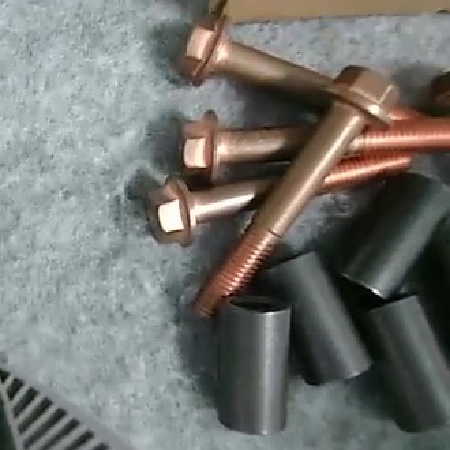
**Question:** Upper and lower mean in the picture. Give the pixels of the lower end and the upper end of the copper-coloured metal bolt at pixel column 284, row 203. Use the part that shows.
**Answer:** column 202, row 314 and column 378, row 74

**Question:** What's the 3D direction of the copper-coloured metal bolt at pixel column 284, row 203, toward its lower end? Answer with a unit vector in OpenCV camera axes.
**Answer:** [-0.55, 0.83, -0.02]

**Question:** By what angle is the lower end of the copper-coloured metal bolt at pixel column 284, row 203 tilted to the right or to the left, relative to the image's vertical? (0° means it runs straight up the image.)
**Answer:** left by 36 degrees

